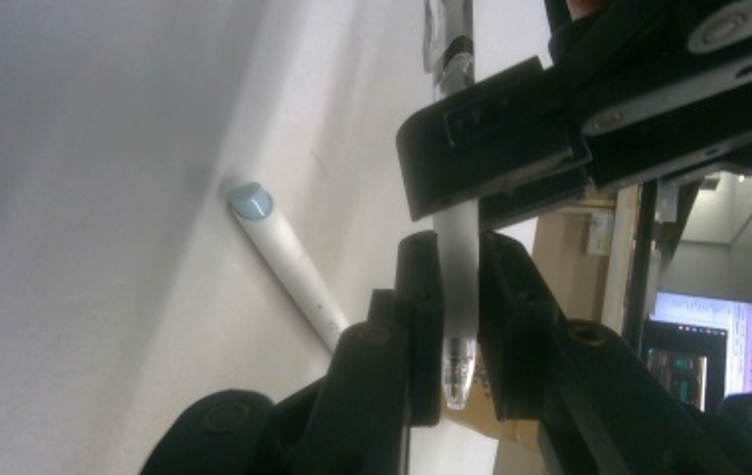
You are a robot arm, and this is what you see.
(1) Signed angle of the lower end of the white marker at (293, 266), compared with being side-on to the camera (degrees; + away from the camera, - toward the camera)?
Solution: 38
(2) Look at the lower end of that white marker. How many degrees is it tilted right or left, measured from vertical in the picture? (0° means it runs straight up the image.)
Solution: Right by 34 degrees.
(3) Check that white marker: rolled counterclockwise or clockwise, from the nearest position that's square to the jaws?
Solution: Counterclockwise.
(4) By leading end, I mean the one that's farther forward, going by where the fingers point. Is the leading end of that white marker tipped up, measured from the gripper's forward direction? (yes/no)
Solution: No.
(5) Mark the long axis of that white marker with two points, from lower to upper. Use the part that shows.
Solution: (345, 342) and (238, 187)
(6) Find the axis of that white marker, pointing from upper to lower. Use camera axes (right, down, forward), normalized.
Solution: (0.33, 0.71, 0.62)
